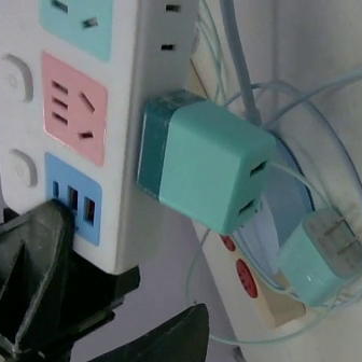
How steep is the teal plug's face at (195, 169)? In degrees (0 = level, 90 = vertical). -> 34°.
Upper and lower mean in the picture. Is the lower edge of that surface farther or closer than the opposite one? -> Farther.
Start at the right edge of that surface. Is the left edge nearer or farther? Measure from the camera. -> Farther.
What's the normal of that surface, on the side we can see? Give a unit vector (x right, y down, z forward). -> x=-0.64, y=0.31, z=-0.70
